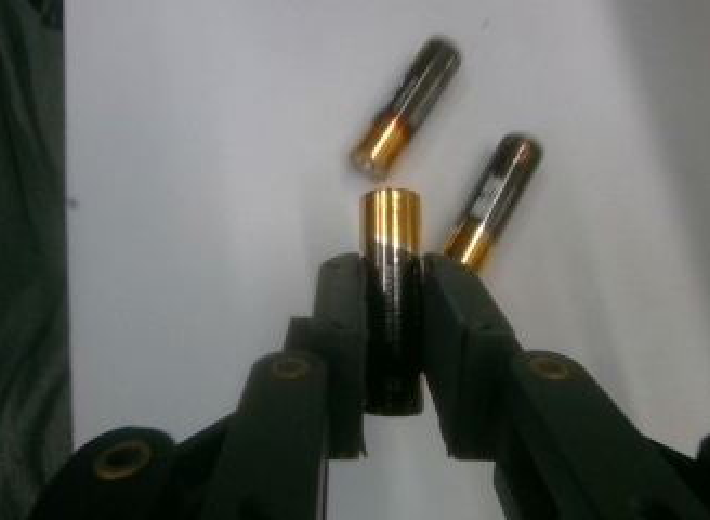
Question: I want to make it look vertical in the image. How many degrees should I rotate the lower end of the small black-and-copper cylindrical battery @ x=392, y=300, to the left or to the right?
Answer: turn it 2° to the left

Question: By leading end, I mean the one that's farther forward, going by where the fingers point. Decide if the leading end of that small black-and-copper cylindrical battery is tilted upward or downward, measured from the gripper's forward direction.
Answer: upward

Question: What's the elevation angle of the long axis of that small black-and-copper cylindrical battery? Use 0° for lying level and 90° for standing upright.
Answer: 5°

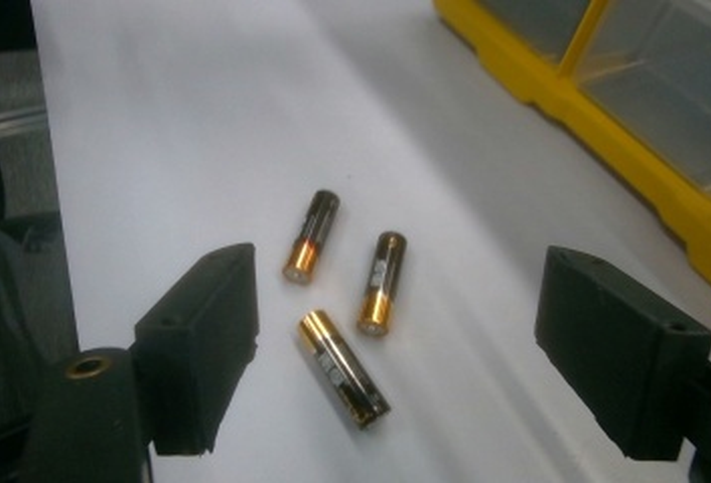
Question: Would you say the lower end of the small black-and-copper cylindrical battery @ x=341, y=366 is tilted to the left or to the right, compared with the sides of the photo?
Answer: to the right

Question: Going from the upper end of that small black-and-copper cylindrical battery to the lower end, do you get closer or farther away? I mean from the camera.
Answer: closer

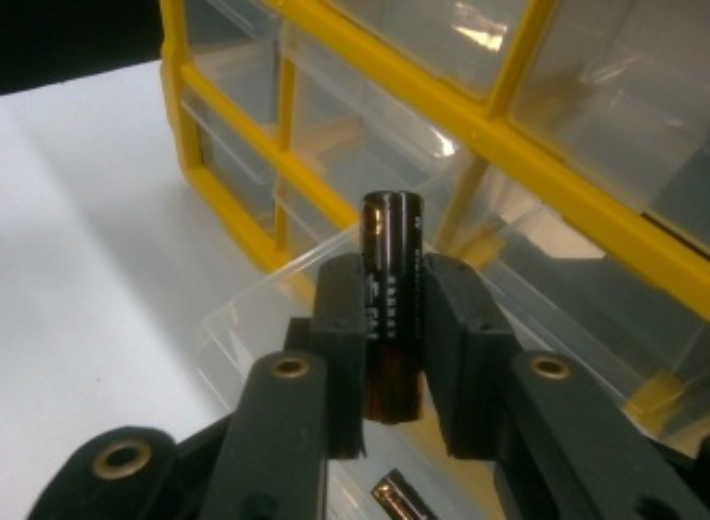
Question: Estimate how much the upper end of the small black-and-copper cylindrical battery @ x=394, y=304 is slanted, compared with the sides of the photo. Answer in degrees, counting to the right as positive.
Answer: -2

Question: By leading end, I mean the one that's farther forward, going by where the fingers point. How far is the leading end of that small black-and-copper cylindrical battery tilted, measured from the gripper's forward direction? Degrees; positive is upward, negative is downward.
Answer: 71

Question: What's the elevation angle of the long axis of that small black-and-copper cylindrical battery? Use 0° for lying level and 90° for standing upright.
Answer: 38°

